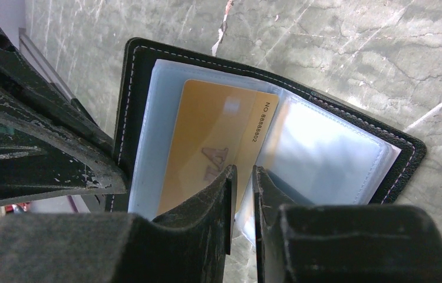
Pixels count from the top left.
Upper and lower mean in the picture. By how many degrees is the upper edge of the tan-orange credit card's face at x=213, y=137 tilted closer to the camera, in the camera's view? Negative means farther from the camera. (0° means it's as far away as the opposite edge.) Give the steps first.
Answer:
Normal (right, down, forward): x=0.34, y=0.53, z=-0.78
Result: 33
